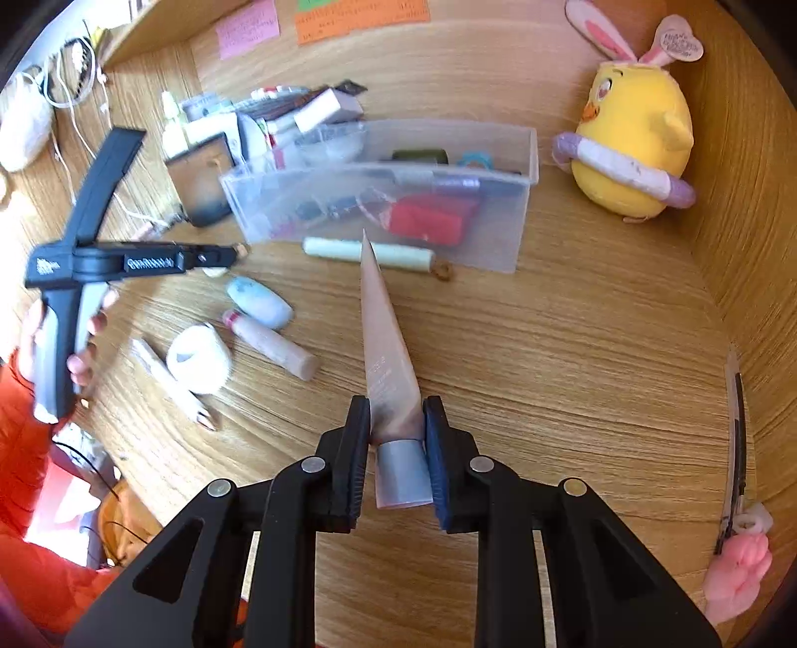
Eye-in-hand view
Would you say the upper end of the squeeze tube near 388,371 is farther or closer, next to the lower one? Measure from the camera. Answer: farther
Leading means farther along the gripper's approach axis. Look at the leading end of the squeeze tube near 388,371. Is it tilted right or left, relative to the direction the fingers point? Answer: left
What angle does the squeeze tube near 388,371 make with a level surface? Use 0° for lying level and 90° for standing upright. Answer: 3 degrees
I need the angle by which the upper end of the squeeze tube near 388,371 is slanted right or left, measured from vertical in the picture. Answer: left by 10 degrees
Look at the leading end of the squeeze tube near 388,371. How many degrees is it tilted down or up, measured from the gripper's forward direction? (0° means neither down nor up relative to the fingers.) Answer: up by 30 degrees
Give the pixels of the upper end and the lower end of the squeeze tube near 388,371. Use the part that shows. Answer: 366,234 and 412,507
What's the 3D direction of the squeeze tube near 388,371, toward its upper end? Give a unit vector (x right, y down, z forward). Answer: (-0.15, -0.68, 0.72)
